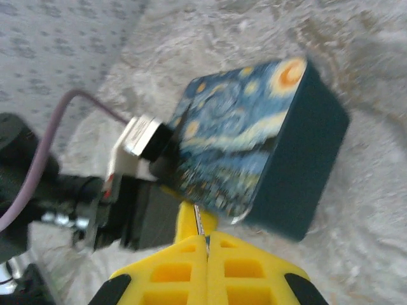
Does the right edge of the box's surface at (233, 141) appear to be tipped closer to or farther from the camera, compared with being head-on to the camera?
Closer
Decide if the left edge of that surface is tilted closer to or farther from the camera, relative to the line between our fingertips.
Farther
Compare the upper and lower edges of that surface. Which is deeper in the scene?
Upper
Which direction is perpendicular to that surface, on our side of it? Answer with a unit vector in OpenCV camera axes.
[-0.72, -0.41, -0.56]
